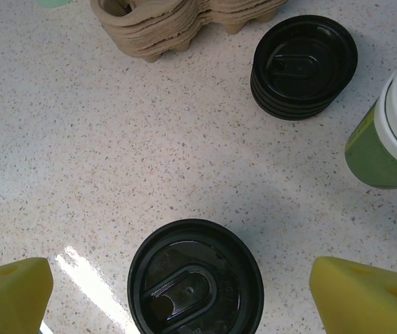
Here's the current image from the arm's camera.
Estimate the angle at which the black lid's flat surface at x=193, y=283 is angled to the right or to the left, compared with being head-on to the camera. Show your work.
Normal (right, down, forward): x=-0.09, y=-0.25, z=-0.96
Result: to the left by 6°

